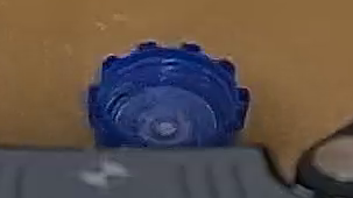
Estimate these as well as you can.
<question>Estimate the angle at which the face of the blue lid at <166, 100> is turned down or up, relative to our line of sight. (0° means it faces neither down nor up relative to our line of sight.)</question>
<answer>up by 36°</answer>
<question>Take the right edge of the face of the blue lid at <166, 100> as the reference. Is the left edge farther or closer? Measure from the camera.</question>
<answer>closer</answer>
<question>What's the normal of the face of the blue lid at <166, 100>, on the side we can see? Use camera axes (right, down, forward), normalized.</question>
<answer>(0.14, -0.58, -0.80)</answer>
